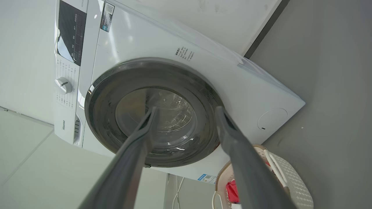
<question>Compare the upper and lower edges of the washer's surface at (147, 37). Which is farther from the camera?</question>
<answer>lower</answer>
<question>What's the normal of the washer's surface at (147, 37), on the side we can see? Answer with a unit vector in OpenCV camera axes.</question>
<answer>[0.00, 0.56, -0.83]</answer>
